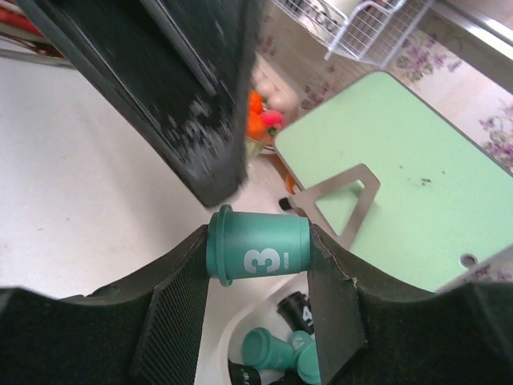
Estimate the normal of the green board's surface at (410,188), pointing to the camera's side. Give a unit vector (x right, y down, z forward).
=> x=-0.34, y=-0.42, z=-0.84
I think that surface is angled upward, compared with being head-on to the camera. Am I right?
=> yes
